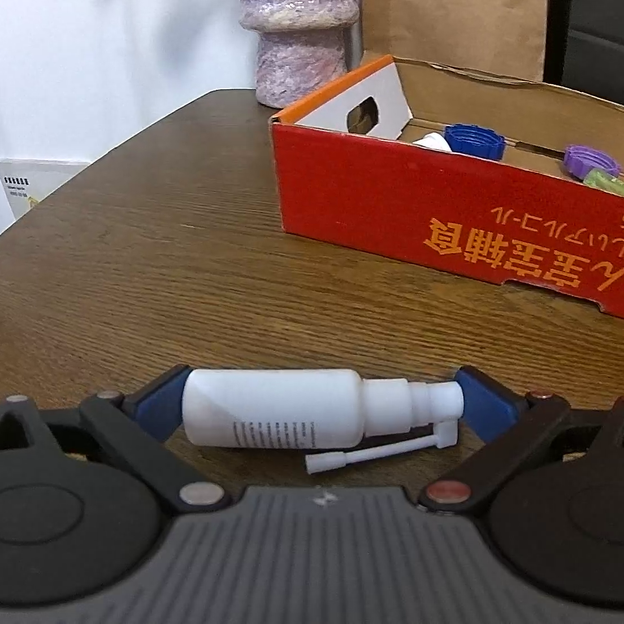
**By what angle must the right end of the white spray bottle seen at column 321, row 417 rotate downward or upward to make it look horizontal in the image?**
Turn it upward by 5°

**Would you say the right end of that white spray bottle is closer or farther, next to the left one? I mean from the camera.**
Farther

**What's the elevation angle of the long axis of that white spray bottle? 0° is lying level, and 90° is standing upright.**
14°

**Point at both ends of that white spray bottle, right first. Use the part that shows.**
column 463, row 425 and column 181, row 397

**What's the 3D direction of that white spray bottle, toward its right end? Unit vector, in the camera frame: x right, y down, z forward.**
(0.98, 0.14, 0.14)

